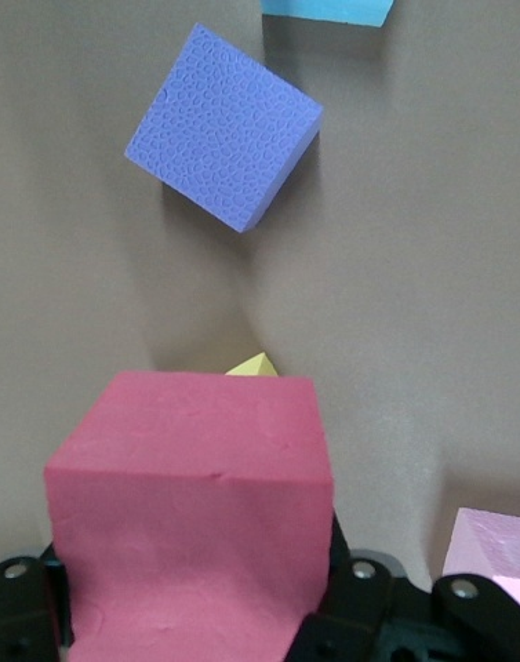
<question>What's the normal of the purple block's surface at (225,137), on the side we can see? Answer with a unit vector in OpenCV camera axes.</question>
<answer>[-0.10, 0.22, -0.97]</answer>
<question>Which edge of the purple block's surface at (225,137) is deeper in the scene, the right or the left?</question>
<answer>the left edge</answer>
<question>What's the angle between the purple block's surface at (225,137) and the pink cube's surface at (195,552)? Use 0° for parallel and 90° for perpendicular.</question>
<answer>3°</answer>
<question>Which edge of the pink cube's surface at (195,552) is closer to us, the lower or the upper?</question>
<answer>the upper edge</answer>
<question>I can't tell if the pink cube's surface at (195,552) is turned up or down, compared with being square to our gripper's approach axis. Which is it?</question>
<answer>down</answer>
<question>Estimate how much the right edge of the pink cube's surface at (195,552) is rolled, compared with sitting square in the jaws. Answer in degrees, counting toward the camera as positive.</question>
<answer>5</answer>
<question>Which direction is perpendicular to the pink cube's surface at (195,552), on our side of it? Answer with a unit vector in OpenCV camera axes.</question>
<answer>[-0.05, 0.25, -0.97]</answer>
